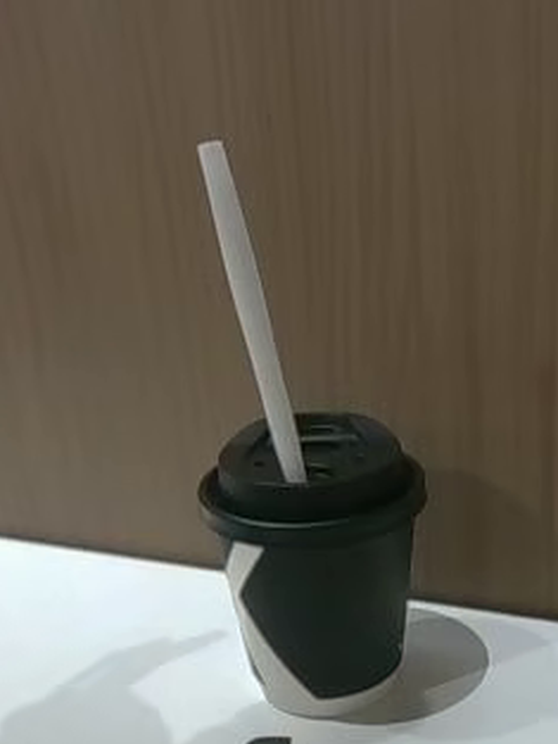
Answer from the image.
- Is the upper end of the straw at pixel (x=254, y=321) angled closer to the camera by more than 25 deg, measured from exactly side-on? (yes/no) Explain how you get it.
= Ends: upper (x=208, y=141); lower (x=297, y=484)
Axis, lower to upper (right, down, forward): [-0.22, -0.92, -0.31]
Result: no
